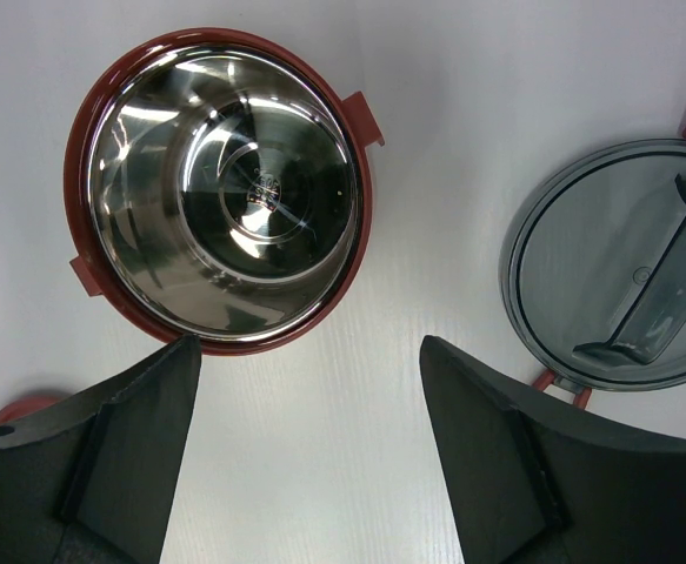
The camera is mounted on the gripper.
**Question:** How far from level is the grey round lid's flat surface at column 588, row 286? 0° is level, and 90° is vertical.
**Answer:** 3 degrees

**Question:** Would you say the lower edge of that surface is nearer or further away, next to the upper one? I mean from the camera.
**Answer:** further away

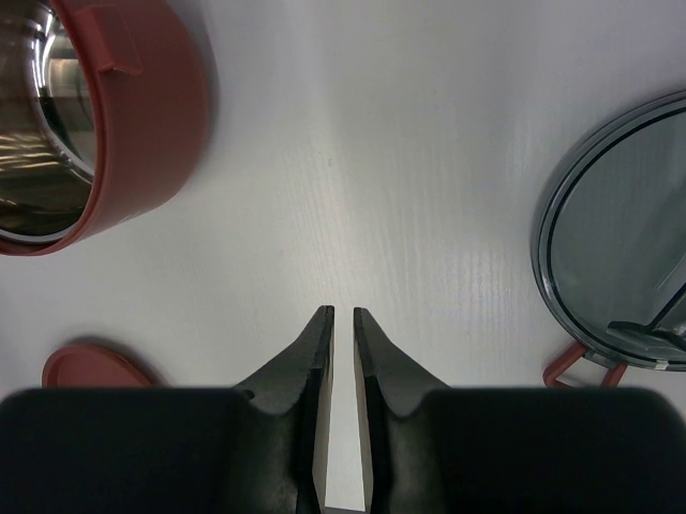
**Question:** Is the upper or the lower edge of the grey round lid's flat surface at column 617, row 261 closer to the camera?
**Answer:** upper

